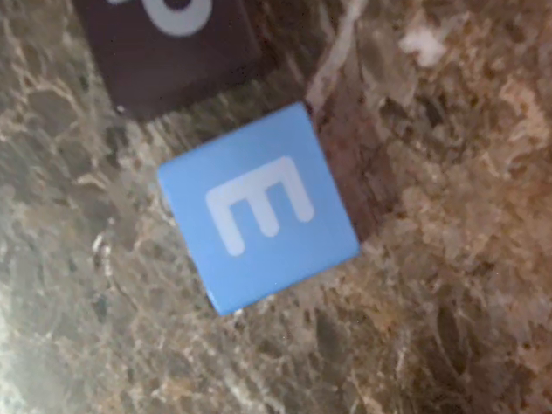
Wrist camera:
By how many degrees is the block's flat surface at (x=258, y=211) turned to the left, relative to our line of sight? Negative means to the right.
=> 8
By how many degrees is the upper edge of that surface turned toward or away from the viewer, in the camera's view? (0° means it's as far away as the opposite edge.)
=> toward by 3°
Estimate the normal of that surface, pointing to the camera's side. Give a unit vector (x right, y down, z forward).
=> x=-0.11, y=0.05, z=-0.99
